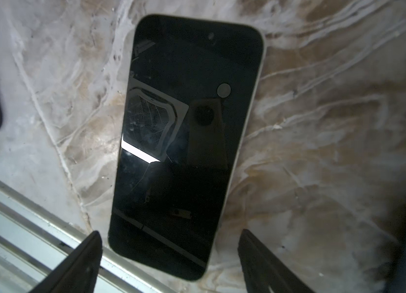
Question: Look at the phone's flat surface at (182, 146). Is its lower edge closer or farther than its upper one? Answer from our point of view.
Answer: Farther.

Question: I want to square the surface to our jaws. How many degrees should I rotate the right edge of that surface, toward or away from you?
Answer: Turn it away from me by 11°.

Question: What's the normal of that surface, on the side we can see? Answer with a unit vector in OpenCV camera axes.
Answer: [0.01, 0.17, -0.98]

